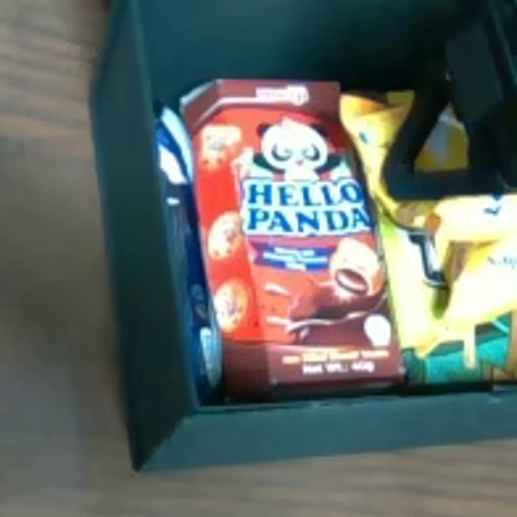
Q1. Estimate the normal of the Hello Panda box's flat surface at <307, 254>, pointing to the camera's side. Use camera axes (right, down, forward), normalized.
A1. [0.27, -0.45, -0.85]

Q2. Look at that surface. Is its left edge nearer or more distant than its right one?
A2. nearer

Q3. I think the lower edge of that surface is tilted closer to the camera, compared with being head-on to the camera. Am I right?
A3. yep

